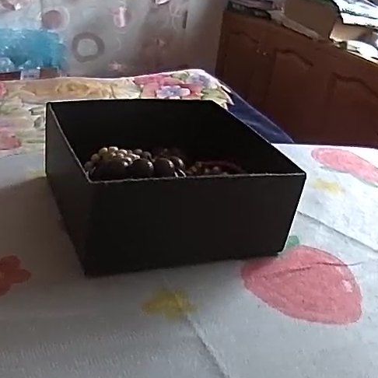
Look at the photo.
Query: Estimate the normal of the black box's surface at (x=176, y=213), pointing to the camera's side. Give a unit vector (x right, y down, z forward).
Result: x=0.40, y=0.48, z=-0.78
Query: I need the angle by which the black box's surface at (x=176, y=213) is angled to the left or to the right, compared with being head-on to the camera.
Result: right by 26°
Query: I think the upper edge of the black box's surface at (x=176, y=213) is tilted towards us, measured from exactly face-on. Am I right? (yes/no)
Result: yes
